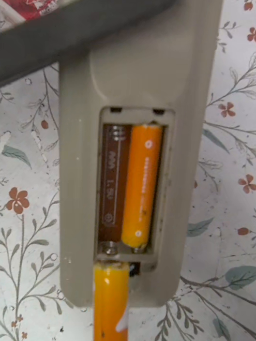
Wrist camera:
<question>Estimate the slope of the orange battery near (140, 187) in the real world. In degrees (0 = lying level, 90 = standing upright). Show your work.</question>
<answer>Ends: upper (147, 124); lower (134, 249)
Axis, lower to upper (right, down, forward): x=0.09, y=-0.95, z=-0.28
Up: x=0.03, y=-0.39, z=-0.92
Result: 40°</answer>
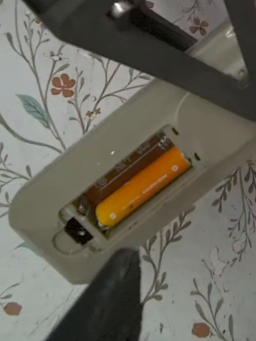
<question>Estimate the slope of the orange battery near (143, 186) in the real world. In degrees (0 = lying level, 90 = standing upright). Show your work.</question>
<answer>Ends: right (184, 154); left (98, 221)
Axis, left to right (right, down, forward): x=0.76, y=-0.54, z=-0.37
Up: x=-0.03, y=-0.17, z=-0.98
Result: 26°</answer>
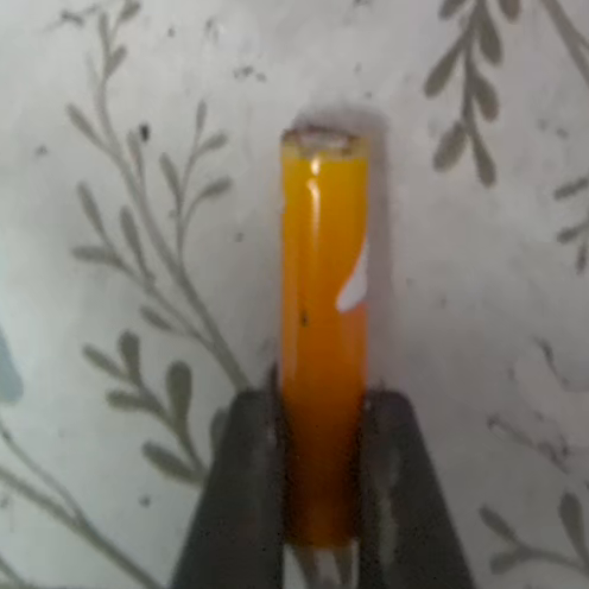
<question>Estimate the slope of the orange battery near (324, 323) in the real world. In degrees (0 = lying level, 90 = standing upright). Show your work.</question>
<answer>Ends: upper (328, 127); lower (318, 554)
Axis, lower to upper (right, down, forward): x=0.01, y=-0.90, z=-0.44
Up: x=-0.03, y=0.39, z=-0.92
Result: 3°</answer>
